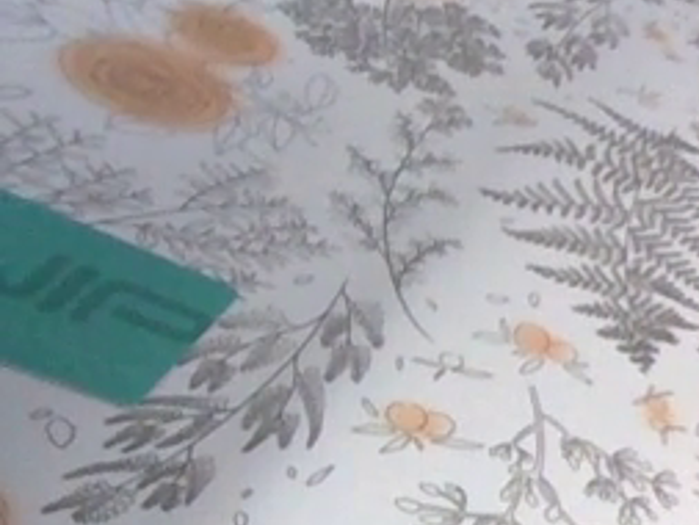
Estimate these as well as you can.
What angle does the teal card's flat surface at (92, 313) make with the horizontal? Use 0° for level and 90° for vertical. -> 1 degree
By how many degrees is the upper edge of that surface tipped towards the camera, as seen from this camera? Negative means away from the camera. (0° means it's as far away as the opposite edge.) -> -45
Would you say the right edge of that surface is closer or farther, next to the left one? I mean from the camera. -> farther
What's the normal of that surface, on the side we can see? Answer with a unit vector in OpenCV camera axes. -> [0.28, -0.71, -0.64]
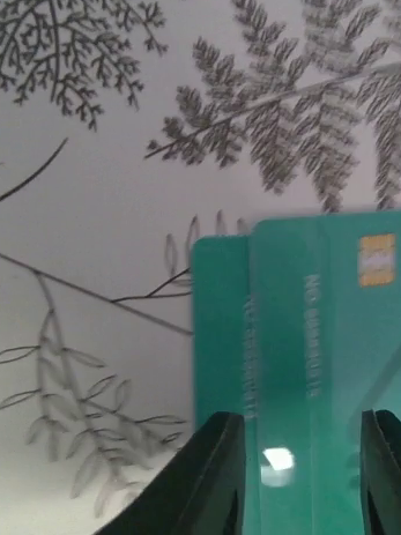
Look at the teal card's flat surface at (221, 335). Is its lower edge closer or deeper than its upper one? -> deeper
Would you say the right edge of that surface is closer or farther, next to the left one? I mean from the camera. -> farther
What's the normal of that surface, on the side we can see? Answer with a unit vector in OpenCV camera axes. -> [0.16, 0.20, -0.97]
